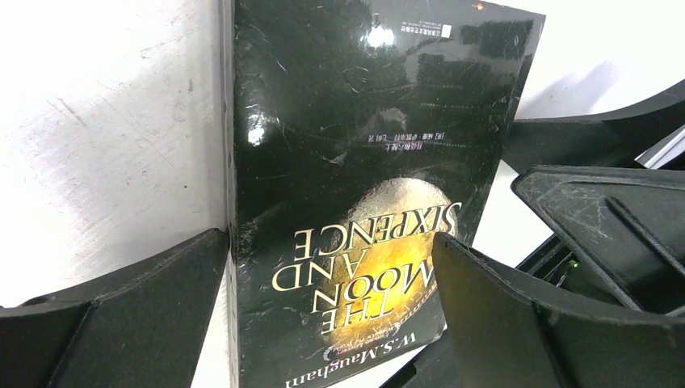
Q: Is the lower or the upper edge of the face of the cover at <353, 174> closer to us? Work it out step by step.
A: Normal (right, down, forward): (0.46, 0.41, -0.79)
Result: The upper edge
